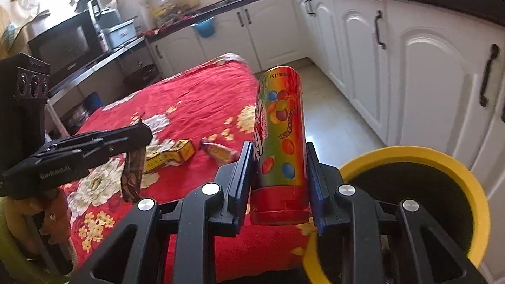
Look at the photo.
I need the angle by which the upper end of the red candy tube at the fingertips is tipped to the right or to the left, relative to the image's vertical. 0°
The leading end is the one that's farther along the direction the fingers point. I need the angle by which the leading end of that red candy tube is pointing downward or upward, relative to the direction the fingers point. Upward by 39°
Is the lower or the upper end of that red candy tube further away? The upper end
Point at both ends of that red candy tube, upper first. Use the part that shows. (280, 66) and (279, 225)
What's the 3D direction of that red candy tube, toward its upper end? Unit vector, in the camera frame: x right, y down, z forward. (0.07, -0.91, 0.41)
